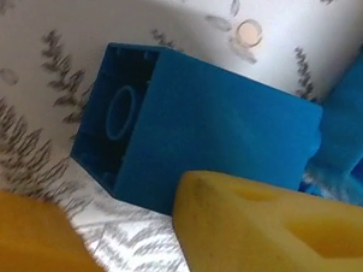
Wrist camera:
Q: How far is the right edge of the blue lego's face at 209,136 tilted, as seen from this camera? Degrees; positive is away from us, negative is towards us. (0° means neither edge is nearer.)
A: 29
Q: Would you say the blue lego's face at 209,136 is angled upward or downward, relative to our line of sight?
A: Down
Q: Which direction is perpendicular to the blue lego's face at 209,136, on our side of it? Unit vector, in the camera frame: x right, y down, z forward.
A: [0.43, 0.20, -0.88]
